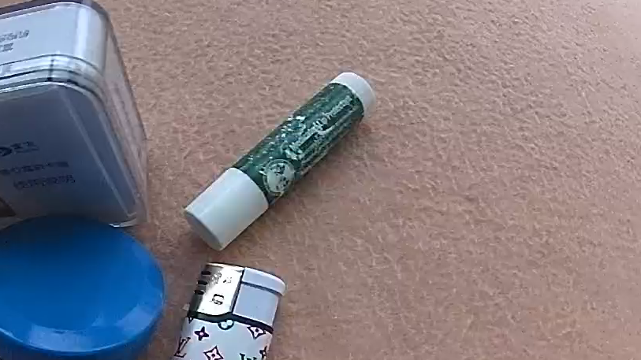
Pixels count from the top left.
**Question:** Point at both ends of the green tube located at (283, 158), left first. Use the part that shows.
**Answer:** (199, 237) and (367, 81)

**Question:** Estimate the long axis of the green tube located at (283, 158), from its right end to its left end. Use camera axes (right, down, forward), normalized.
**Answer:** (-0.65, 0.63, -0.43)

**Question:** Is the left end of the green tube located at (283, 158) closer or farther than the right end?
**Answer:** closer

